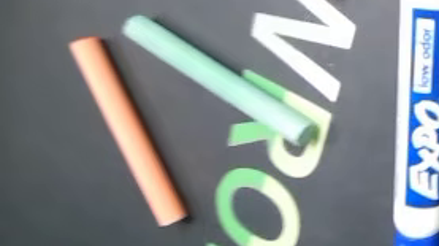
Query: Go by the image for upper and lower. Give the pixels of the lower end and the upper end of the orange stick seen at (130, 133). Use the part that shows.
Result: (175, 222) and (83, 39)
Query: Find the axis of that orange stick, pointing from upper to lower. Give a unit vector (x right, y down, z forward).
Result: x=0.40, y=0.92, z=-0.01
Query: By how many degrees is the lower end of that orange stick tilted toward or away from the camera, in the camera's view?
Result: 3° toward.
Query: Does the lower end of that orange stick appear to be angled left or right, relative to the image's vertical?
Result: Right.
